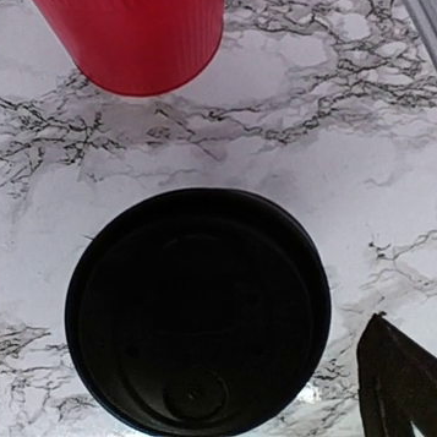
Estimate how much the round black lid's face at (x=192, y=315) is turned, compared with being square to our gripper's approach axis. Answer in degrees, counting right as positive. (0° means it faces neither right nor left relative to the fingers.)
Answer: -5
